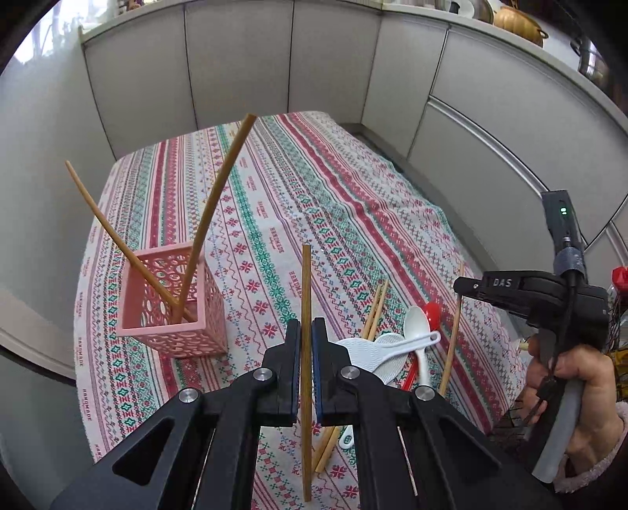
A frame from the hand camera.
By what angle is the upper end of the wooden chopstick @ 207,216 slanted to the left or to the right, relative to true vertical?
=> 38° right
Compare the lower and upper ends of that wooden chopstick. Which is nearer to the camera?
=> upper
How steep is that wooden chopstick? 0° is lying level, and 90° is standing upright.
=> 50°
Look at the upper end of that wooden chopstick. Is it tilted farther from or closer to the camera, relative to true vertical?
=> farther
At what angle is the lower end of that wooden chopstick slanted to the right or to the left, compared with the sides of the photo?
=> 20° left
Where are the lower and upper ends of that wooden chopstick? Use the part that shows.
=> 177,324 and 252,114
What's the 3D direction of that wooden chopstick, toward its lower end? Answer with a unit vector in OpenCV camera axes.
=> (-0.46, 0.84, 0.29)
